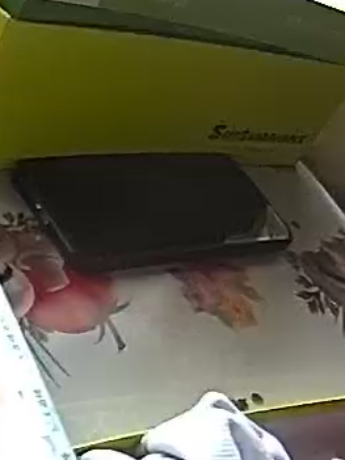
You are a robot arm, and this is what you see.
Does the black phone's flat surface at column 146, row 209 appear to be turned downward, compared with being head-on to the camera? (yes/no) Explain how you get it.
Normal (right, down, forward): (0.46, -0.67, -0.58)
Result: No

